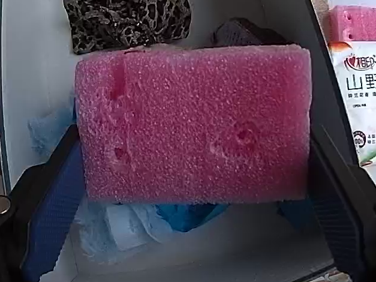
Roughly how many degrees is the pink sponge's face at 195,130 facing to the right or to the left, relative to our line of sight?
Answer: 3° left
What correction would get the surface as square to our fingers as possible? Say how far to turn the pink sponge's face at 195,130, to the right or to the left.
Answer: turn it 4° right
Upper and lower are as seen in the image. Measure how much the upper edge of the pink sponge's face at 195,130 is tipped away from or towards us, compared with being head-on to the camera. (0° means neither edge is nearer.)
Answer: 13° towards
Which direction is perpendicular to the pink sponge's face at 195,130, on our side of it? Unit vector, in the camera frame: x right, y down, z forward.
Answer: x=-0.08, y=0.25, z=-0.97
